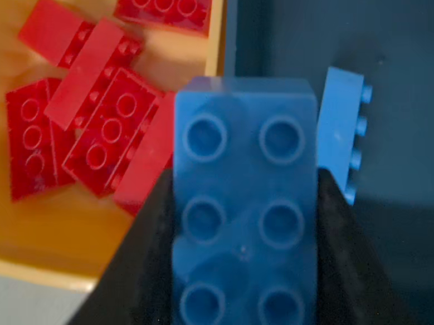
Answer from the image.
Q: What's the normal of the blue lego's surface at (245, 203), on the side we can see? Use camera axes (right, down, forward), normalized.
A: x=-0.07, y=0.32, z=-0.94
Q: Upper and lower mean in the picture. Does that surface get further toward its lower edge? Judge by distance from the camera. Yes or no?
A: Yes
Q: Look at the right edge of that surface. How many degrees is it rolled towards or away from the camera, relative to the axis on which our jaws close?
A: 0°
